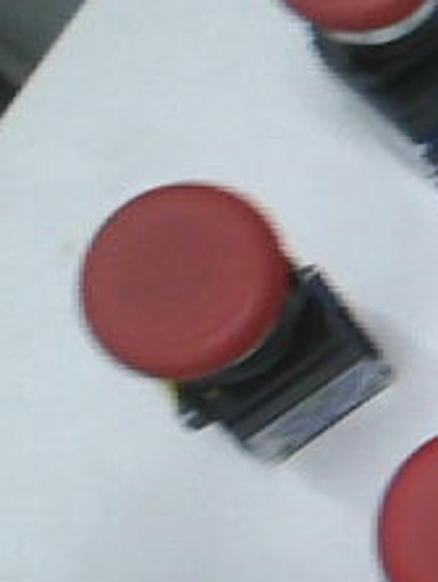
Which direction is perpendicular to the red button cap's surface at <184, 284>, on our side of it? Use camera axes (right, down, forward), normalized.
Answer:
(-0.35, -0.31, -0.88)
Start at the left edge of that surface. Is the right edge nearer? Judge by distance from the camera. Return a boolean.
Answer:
True
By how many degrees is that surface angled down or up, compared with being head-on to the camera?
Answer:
Up by 20 degrees
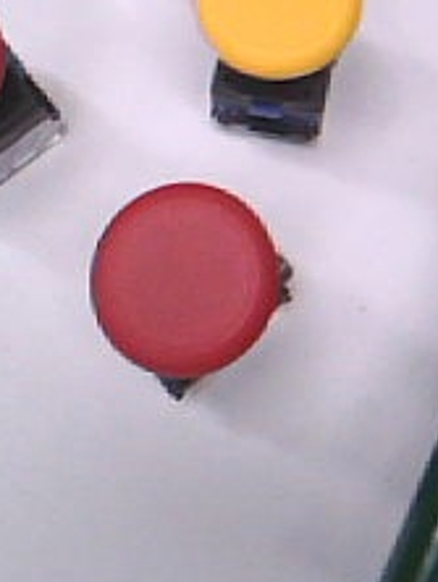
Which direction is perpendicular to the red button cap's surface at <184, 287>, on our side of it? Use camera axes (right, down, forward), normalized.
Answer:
(0.01, -0.14, -0.99)
